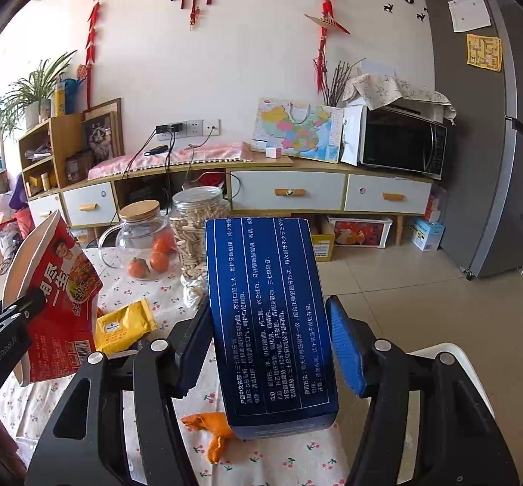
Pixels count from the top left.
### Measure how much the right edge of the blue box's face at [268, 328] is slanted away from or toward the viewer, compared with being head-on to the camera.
5° away from the viewer

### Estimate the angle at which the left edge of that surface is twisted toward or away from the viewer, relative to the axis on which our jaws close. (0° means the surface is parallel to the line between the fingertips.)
6° toward the viewer

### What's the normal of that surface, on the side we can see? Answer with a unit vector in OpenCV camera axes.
[0.06, -0.46, -0.89]

